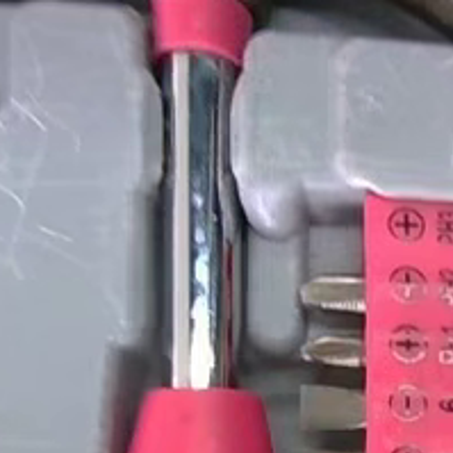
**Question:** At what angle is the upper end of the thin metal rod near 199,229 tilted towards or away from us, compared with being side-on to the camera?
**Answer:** Away from us by 21 deg

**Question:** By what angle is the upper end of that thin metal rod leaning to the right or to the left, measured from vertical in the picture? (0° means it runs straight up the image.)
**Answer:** To the left by 2 deg

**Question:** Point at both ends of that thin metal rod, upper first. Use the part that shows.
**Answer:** 194,54 and 204,387

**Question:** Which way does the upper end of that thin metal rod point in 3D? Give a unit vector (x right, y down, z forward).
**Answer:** (0.02, -0.94, 0.35)

